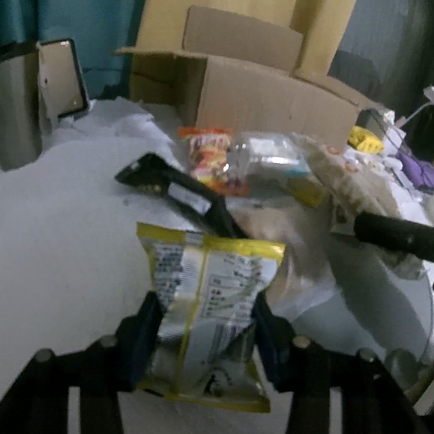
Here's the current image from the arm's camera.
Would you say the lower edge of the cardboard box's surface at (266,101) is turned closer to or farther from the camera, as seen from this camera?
farther
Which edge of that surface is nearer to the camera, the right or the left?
left
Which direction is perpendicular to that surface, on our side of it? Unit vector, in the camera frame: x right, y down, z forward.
(0.25, 0.61, -0.75)
